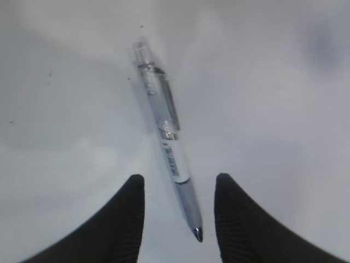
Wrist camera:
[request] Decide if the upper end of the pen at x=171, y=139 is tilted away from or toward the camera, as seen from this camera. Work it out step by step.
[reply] Ends: upper x=143, y=40; lower x=199, y=242
Axis, lower to upper (right, down, forward): (-0.25, -0.91, -0.33)
Result: toward
